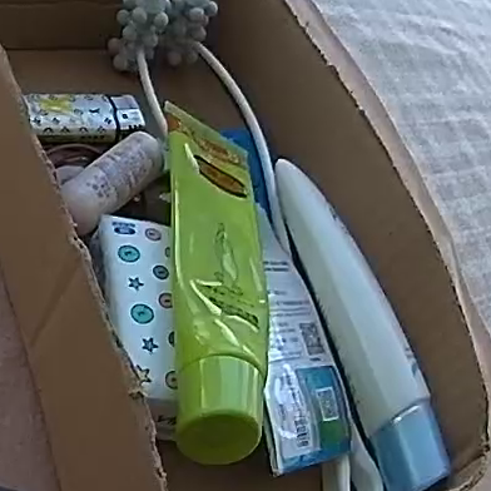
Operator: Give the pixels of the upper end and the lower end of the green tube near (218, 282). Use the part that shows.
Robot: (197, 103) and (219, 463)
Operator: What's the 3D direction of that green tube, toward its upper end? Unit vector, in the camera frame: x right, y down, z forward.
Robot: (-0.10, -0.62, 0.78)
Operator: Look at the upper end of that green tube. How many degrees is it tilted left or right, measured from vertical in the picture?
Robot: 4 degrees left.
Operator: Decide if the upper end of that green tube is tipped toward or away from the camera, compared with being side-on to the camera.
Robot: Away.
